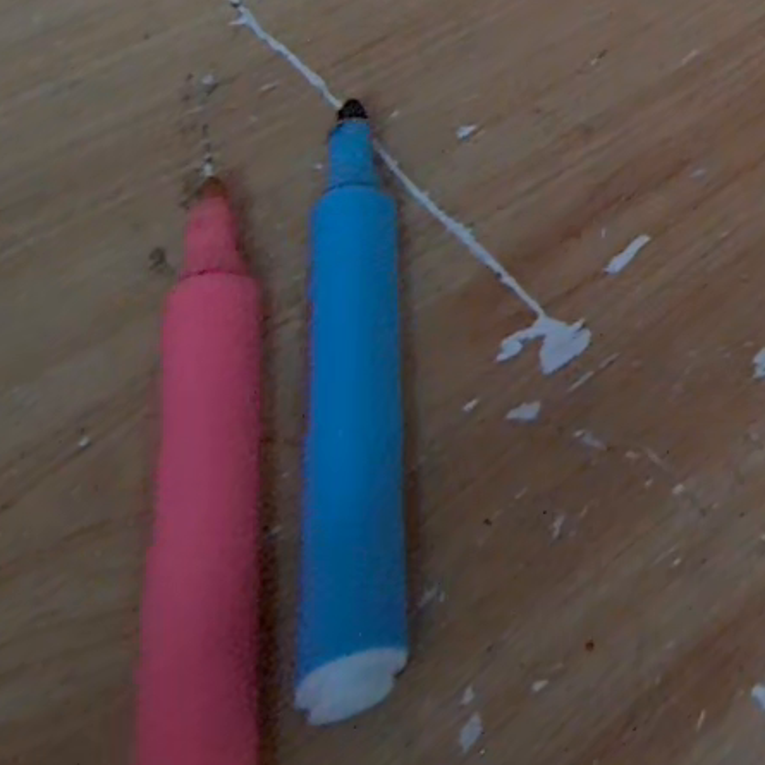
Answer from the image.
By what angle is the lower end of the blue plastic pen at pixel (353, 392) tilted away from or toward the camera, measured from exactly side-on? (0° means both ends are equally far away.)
toward by 29 degrees
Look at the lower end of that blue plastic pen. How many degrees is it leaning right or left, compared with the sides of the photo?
0 degrees
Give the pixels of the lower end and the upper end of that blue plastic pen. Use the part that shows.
(351, 719) and (355, 101)
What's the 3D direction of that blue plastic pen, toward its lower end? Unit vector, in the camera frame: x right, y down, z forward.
[0.11, 0.88, -0.47]
